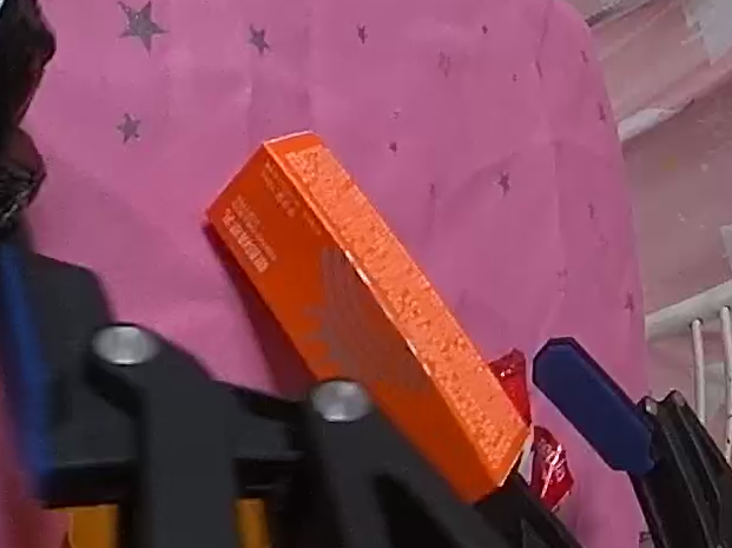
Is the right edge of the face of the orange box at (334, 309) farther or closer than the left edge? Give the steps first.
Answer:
Normal (right, down, forward): x=-0.45, y=0.27, z=-0.85
Result: Closer.
